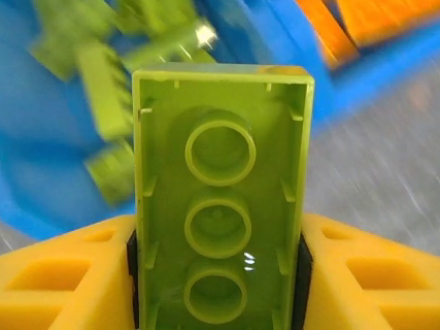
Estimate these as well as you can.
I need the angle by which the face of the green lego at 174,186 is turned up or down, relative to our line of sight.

Down by 22 degrees

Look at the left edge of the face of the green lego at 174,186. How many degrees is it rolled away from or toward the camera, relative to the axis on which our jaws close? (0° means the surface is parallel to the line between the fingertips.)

Away from the camera by 1 degree

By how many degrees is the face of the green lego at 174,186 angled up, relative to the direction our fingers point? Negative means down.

18

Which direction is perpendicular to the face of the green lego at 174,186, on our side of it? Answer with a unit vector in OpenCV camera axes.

[-0.01, 0.32, -0.95]

